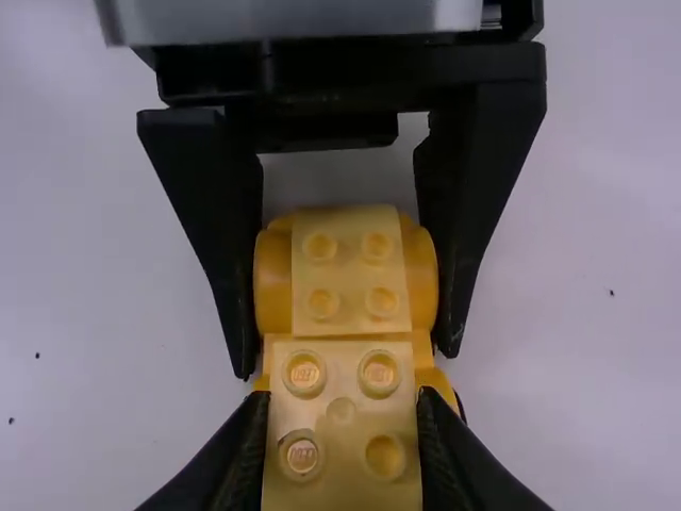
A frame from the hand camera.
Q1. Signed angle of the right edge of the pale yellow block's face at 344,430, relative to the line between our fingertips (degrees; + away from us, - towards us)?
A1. 3

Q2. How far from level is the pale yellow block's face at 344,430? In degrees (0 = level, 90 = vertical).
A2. 2°.

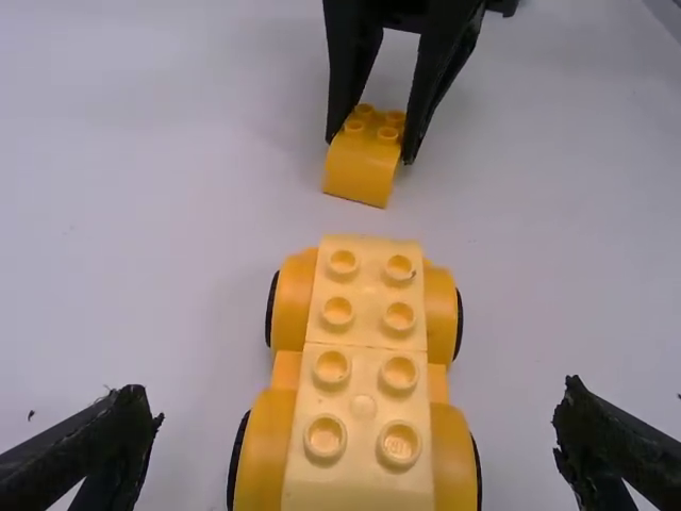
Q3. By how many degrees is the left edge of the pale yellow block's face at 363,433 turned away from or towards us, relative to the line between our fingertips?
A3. Towards by 1°.

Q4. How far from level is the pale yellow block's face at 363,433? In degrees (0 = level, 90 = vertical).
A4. 3°.

